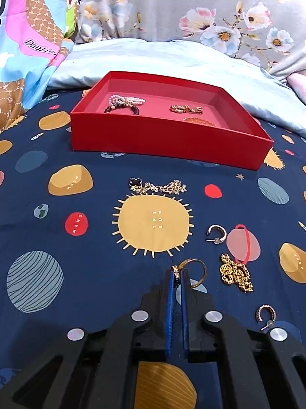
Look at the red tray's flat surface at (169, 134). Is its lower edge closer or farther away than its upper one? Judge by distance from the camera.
Farther away
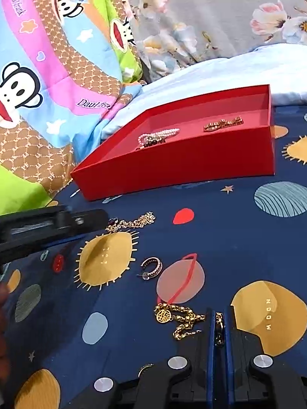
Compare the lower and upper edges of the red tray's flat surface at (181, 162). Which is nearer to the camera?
Upper
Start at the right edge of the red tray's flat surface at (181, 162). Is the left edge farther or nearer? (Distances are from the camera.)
Farther
